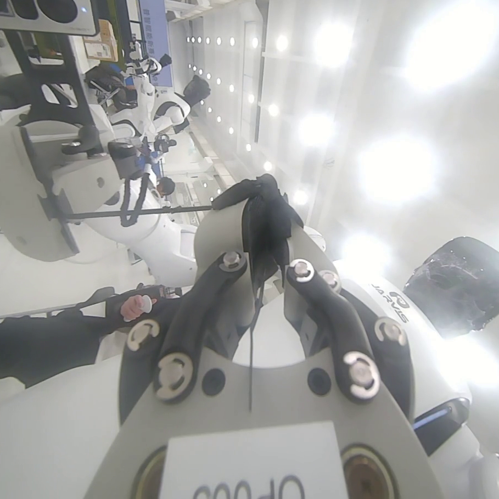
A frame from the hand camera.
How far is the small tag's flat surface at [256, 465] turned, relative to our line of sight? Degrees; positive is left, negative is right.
2
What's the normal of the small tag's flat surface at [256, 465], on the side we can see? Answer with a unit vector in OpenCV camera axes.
(-0.06, -0.68, -0.73)
